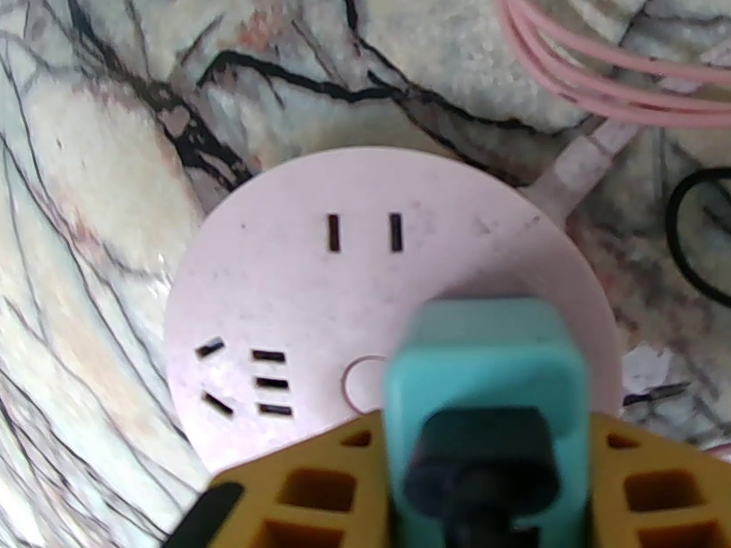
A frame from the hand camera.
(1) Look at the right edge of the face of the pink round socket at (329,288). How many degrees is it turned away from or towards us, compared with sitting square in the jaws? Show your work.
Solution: Normal (right, down, forward): (-0.22, 0.17, -0.96)
Line between the fingertips: (0.98, 0.02, -0.22)
Result: 0 degrees
